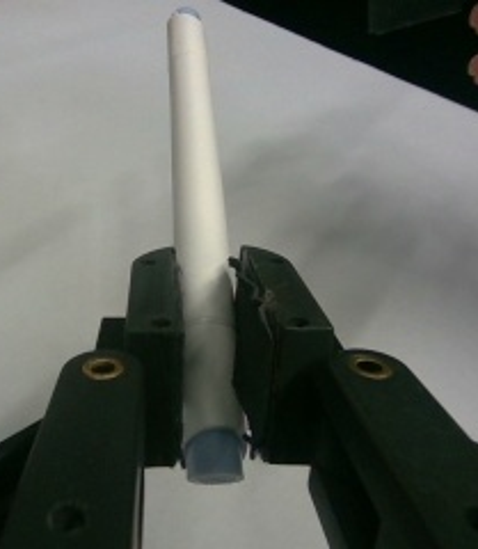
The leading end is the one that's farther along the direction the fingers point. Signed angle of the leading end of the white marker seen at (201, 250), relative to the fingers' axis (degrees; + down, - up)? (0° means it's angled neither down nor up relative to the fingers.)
-43
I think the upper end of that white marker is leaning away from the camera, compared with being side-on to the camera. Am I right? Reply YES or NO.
YES
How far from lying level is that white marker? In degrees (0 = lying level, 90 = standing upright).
14°
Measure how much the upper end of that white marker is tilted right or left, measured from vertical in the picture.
left by 4°
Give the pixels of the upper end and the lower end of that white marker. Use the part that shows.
(186, 7) and (215, 484)
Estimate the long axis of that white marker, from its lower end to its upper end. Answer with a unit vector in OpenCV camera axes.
[-0.09, -0.87, 0.48]
